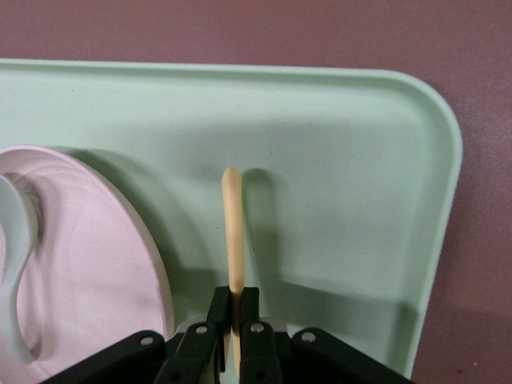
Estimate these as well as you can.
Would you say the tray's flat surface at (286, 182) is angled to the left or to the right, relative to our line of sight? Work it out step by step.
Normal (right, down, forward): x=-0.38, y=0.13, z=-0.92
Result: Left.

